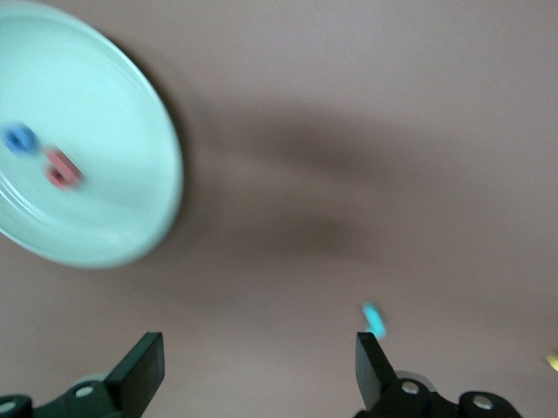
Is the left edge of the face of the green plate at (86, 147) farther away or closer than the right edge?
Farther away
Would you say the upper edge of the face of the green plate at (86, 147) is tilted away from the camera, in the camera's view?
No
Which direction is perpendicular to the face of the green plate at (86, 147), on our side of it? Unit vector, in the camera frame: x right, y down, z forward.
(-0.12, 0.37, -0.92)
